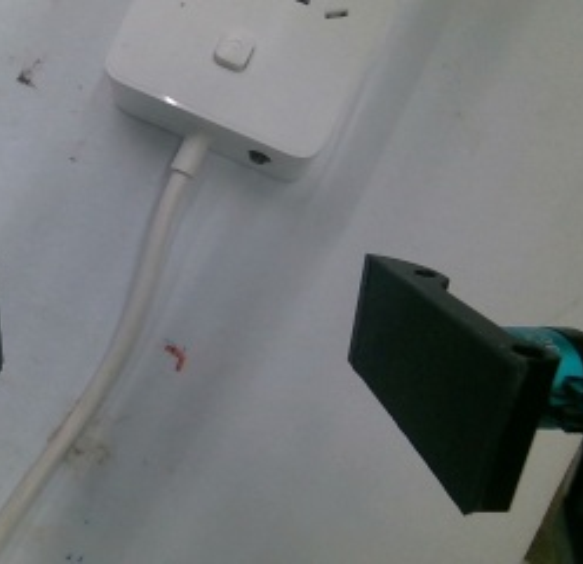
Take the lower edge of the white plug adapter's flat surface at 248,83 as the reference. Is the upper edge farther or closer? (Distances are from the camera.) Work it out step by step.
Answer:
Normal (right, down, forward): (0.19, -0.08, -0.98)
Result: farther
